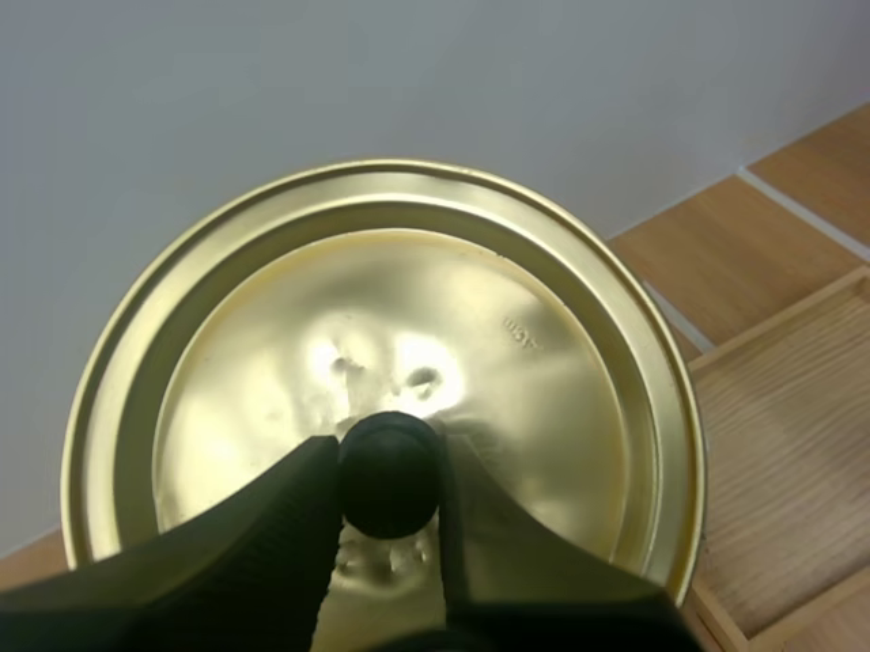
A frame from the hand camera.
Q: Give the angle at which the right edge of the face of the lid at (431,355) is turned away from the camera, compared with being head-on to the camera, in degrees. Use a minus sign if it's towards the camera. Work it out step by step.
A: Normal (right, down, forward): (-0.01, -0.16, -0.99)
Result: -1
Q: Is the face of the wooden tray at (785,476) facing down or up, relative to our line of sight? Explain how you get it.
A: Normal (right, down, forward): (-0.20, -0.57, -0.80)
Result: Up.
